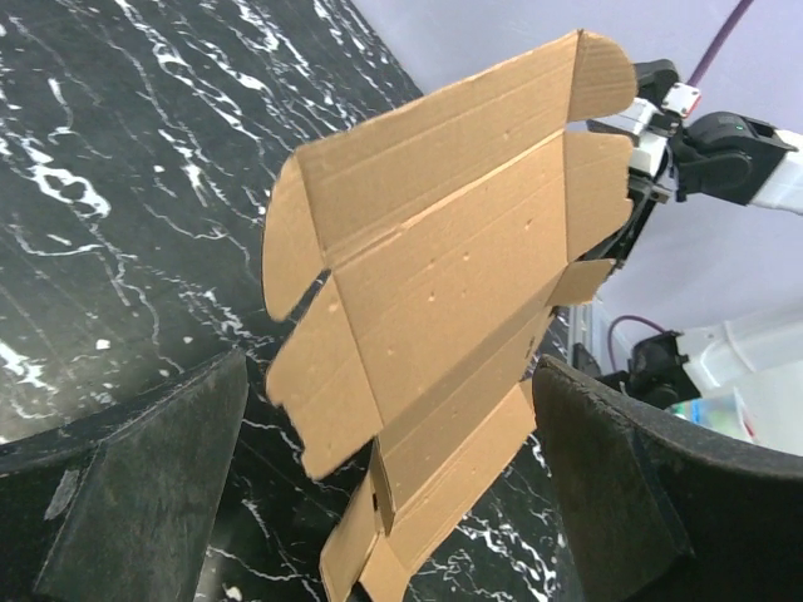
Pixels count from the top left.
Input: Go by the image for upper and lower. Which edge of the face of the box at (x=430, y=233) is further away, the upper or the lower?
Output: The lower edge
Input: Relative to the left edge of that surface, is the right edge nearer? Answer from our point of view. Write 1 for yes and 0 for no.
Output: 0
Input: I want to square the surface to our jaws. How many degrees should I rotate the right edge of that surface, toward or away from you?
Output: Turn it 46 degrees toward me
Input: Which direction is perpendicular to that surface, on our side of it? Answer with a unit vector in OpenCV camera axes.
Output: x=0.73, y=0.30, z=-0.61
